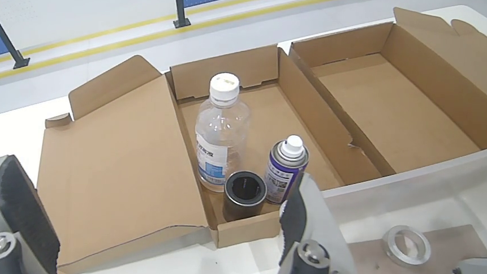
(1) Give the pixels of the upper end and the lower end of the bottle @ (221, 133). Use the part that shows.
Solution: (229, 73) and (213, 191)
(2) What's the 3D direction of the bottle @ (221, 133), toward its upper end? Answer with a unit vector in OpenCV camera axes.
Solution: [0.14, -0.77, -0.62]
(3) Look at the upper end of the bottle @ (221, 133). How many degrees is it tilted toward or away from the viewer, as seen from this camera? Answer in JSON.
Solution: {"direction": "toward", "degrees": 40}
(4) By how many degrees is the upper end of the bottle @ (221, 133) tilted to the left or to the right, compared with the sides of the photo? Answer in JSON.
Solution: {"direction": "right", "degrees": 7}
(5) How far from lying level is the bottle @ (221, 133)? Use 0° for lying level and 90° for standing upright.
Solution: 79 degrees
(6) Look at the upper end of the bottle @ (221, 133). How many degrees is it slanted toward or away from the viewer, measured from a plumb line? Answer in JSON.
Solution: {"direction": "away", "degrees": 10}
